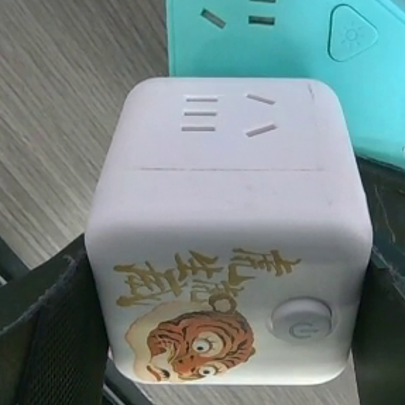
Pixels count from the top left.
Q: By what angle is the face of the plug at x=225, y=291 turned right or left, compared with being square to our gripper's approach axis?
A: right by 1 degree
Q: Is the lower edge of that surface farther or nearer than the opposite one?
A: farther
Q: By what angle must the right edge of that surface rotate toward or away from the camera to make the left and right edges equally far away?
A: 0 degrees
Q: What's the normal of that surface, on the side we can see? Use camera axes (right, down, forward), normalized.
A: x=-0.04, y=0.55, z=-0.84
